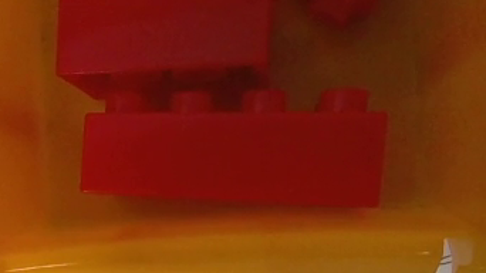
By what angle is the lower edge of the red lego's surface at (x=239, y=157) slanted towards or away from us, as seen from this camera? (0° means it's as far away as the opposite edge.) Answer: towards by 6 degrees
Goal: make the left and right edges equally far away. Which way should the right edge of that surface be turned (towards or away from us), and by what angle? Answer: turn it away from us by 4 degrees
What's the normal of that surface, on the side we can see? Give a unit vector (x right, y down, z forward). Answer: x=-0.06, y=-0.14, z=-0.99
